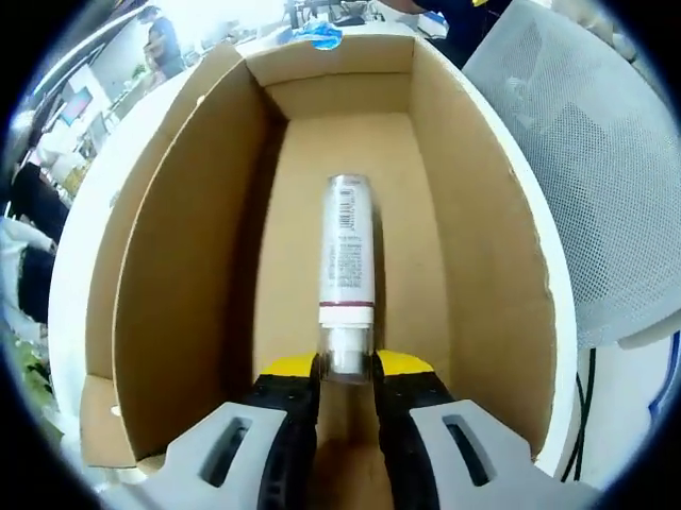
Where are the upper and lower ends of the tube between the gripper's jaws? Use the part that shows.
(347, 174) and (347, 383)

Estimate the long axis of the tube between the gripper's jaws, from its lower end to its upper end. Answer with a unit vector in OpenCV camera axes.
[0.01, -0.95, 0.31]

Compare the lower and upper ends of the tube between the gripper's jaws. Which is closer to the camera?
Lower.

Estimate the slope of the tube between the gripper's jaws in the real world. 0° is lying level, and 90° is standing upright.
2°.

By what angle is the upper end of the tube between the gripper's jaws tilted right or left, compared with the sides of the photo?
0°.

